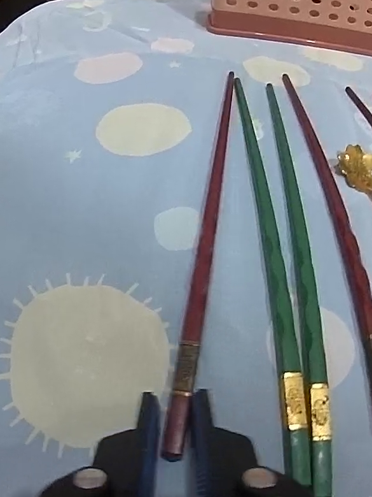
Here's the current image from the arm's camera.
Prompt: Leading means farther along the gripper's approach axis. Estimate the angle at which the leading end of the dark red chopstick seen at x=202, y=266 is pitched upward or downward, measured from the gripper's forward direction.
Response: up by 44°

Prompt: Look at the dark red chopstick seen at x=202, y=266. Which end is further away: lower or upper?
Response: upper

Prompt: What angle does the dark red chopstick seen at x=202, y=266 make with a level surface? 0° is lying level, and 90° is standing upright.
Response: 0°

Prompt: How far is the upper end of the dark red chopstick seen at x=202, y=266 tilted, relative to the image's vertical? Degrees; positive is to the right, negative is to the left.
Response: 9

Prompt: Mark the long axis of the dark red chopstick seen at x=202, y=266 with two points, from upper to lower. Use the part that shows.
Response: x=230, y=72 and x=170, y=459

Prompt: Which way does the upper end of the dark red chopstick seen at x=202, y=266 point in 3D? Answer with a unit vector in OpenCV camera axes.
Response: (0.15, -0.77, 0.61)

